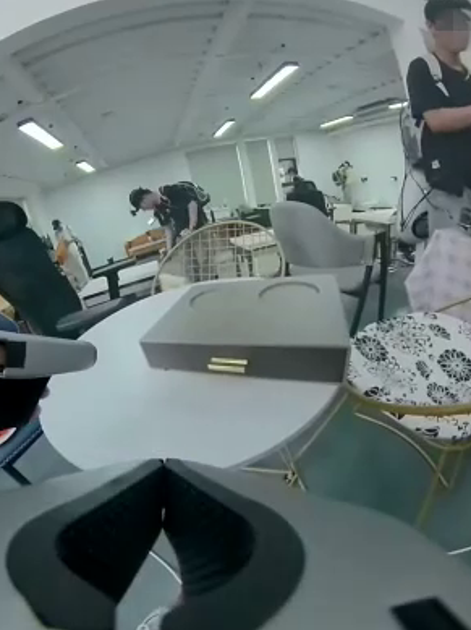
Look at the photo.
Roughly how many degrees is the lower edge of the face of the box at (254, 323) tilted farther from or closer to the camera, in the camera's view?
closer to the camera by 61°
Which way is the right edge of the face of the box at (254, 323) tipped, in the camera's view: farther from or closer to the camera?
closer to the camera
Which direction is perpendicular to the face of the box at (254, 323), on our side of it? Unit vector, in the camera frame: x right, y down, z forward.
x=-0.16, y=-0.88, z=-0.44
